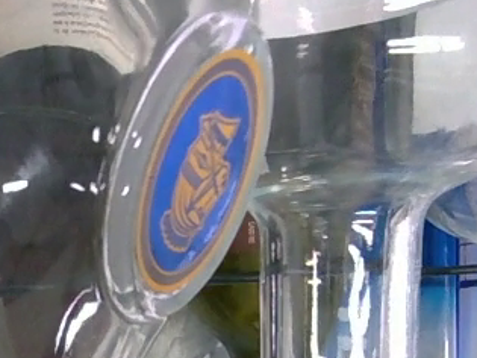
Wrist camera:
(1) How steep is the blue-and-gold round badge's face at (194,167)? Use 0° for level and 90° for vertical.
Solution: 13°
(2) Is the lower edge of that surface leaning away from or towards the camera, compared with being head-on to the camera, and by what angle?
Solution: away by 4°
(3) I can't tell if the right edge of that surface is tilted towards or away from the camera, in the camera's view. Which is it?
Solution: away
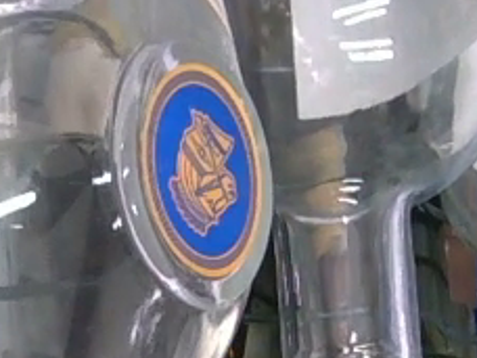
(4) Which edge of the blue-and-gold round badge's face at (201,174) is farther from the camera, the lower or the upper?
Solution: upper
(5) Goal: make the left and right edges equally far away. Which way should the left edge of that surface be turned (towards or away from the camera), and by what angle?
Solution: turn it away from the camera by 39°
